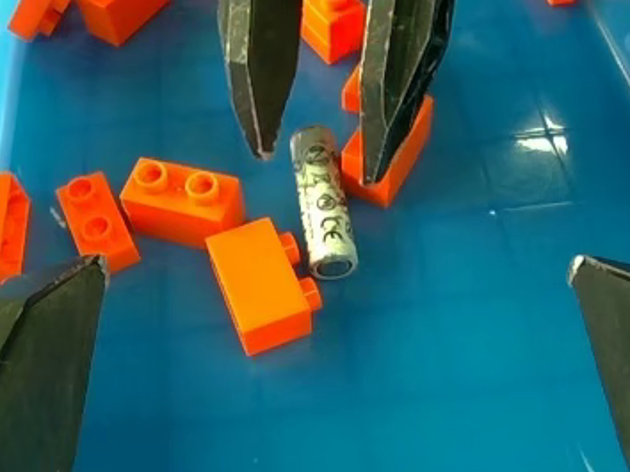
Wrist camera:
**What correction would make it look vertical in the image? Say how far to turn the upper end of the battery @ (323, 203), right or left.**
Turn it right by 9°

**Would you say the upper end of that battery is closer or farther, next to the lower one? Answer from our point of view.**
Farther

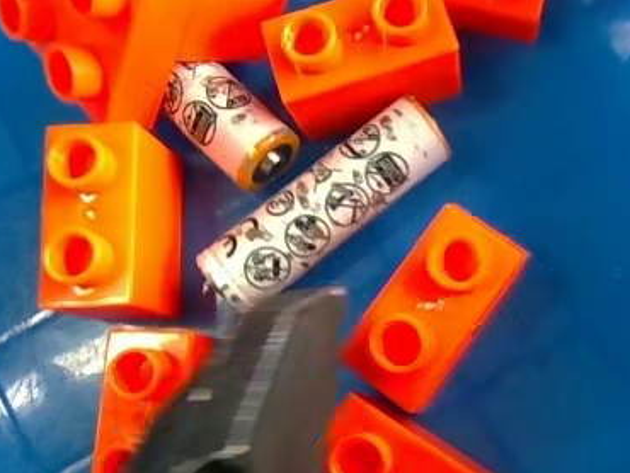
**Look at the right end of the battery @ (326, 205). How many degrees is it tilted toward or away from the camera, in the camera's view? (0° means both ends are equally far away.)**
Away by 3°

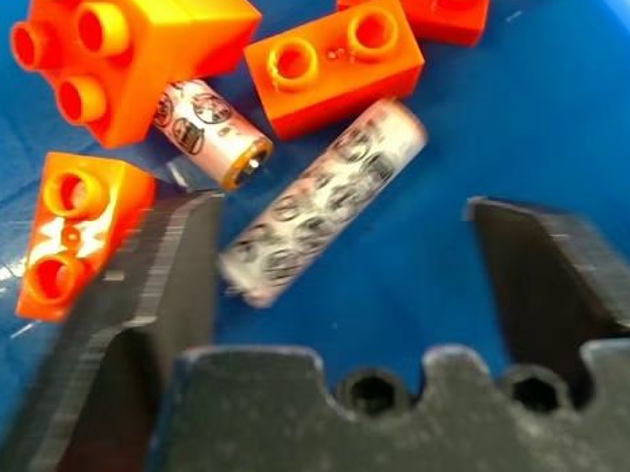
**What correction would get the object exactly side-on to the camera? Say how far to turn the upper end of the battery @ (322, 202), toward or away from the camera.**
Turn it toward the camera by 4°

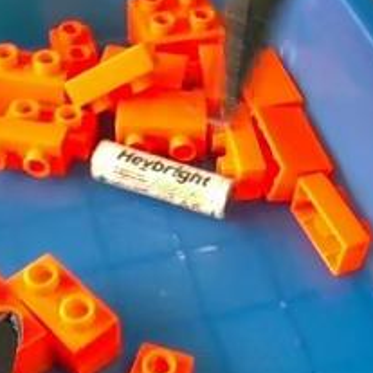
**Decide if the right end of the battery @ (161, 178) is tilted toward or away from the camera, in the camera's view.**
Toward

